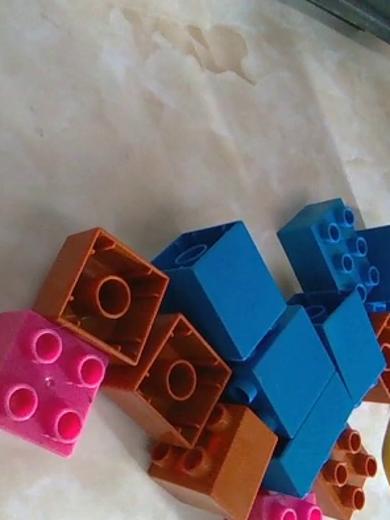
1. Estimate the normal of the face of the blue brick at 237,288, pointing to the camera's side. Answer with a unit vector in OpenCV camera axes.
x=0.68, y=-0.12, z=-0.72
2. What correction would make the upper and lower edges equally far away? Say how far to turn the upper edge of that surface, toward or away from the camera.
Turn it toward the camera by 7 deg.
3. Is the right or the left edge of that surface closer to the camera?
The left edge.
